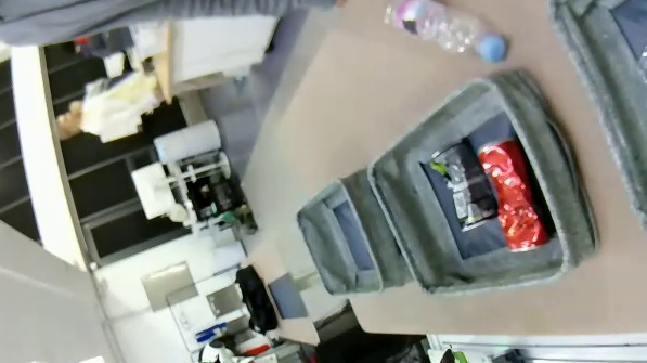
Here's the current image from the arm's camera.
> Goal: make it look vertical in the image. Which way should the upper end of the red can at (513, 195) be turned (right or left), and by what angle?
Turn it 17 degrees right
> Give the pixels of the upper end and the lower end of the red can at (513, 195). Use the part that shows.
(495, 142) and (528, 249)
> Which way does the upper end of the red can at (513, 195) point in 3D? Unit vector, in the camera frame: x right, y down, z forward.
(-0.35, -0.93, 0.08)
